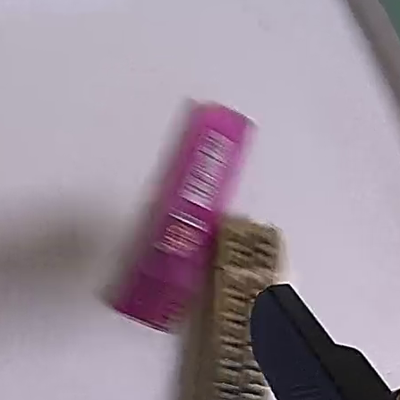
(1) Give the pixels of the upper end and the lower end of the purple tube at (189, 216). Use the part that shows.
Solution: (222, 105) and (150, 326)
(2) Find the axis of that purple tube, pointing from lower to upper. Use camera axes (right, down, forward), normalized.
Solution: (0.28, -0.90, 0.32)
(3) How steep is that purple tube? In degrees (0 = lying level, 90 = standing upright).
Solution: 0°.
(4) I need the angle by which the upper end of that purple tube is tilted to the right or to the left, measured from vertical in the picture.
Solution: 18° to the right.
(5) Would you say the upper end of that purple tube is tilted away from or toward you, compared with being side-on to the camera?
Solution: Away from me.
